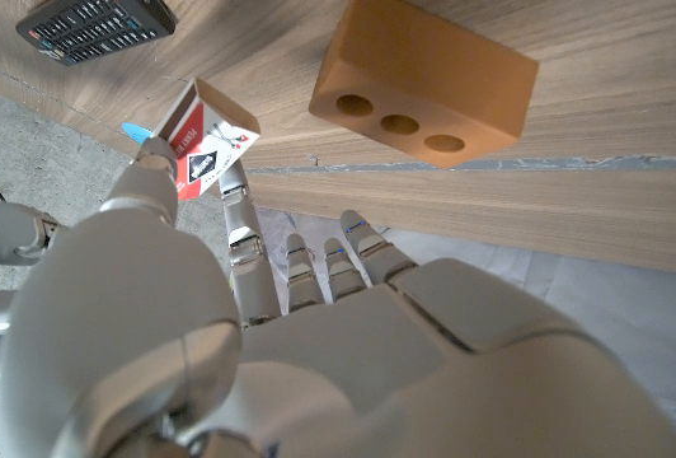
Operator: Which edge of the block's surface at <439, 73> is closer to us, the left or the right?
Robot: the left edge
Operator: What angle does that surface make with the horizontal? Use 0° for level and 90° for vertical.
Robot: 87°
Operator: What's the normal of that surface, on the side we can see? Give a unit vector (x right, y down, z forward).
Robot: x=0.33, y=-0.01, z=-0.94
